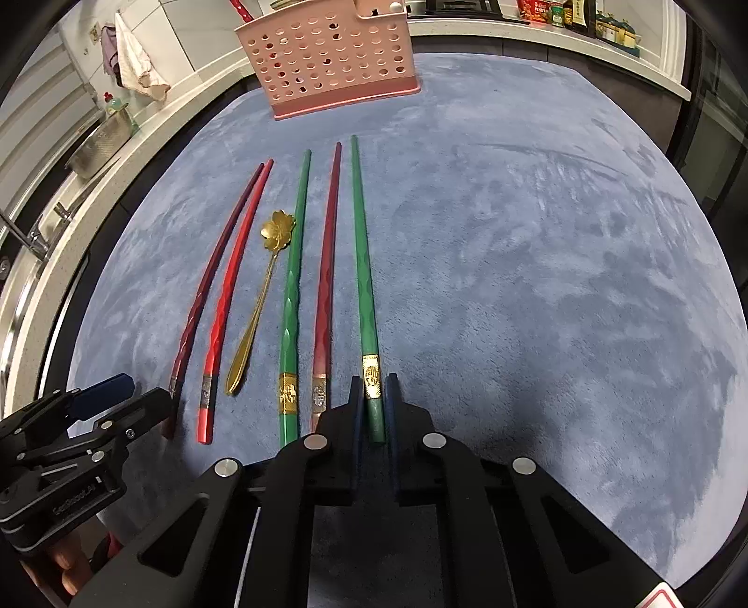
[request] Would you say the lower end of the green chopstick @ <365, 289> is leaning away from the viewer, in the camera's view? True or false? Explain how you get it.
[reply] Ends: lower <378, 443>; upper <354, 135>
Axis, upper to lower (right, down, forward): (0.08, 0.86, -0.50)
Result: false
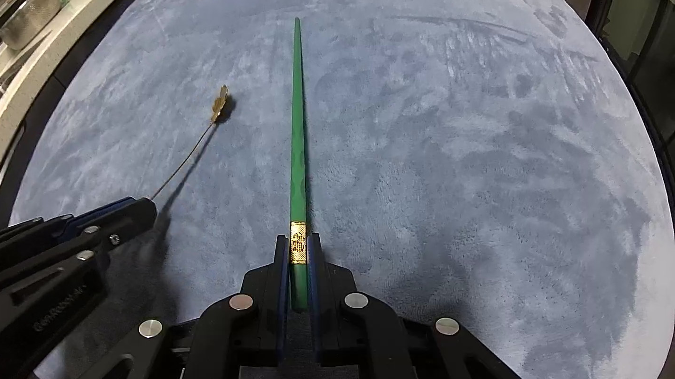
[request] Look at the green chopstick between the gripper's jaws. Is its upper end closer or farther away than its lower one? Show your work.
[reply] Ends: upper <297, 18>; lower <298, 311>
Axis, lower to upper (right, down, forward): (-0.08, -0.84, 0.54)
Result: farther away
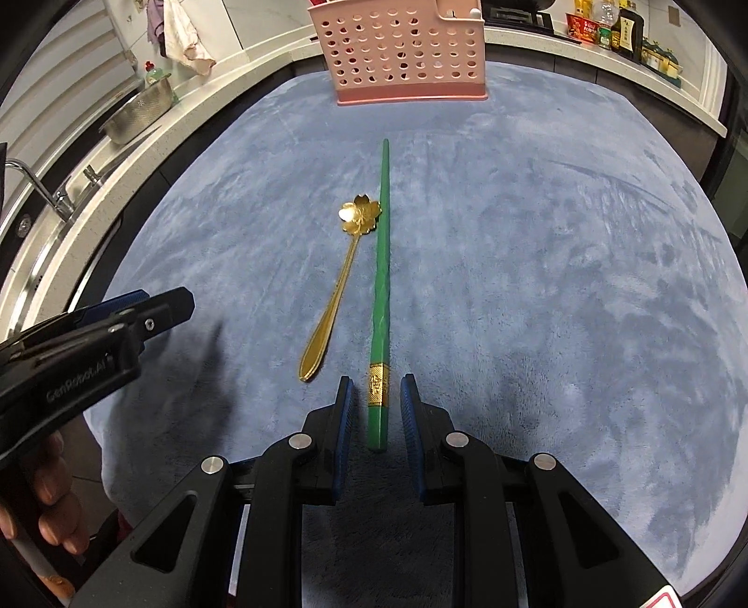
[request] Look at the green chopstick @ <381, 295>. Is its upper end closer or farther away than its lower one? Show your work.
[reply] Ends: upper <386, 139>; lower <376, 451>
Axis, lower to upper (right, down, forward): (0.04, -0.87, 0.49)
Result: farther away
